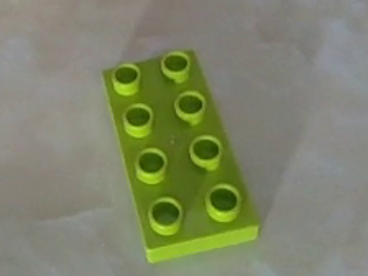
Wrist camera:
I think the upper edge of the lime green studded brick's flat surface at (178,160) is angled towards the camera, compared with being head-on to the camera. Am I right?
No
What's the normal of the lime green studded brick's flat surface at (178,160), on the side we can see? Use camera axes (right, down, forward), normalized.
[0.00, -0.50, -0.87]
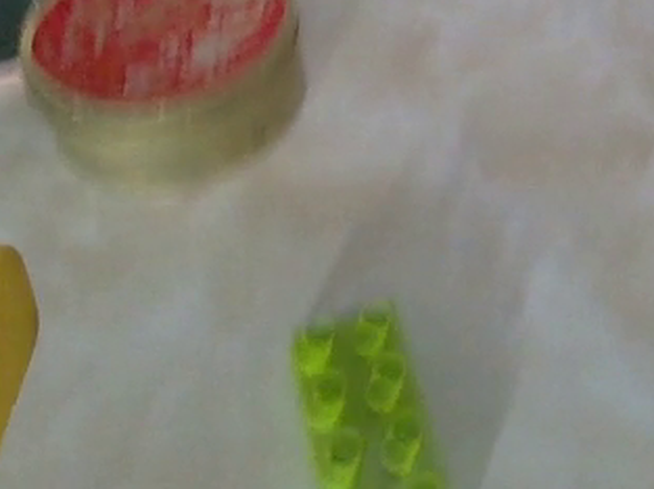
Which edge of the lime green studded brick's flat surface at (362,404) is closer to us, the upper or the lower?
Lower
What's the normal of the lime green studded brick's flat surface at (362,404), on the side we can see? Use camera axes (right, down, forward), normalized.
[0.02, -0.55, -0.83]
